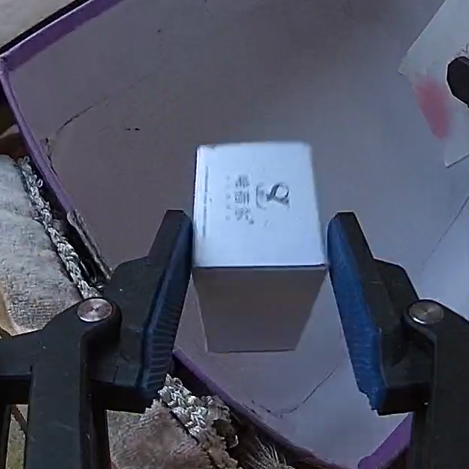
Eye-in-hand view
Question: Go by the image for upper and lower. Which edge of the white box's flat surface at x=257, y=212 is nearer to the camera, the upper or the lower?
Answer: Lower.

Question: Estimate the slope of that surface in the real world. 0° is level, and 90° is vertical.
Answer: 24 degrees.

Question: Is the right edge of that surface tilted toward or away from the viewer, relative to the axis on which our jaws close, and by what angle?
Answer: 1 degree away.

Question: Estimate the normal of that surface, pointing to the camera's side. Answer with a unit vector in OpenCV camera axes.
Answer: [-0.02, -0.46, -0.89]

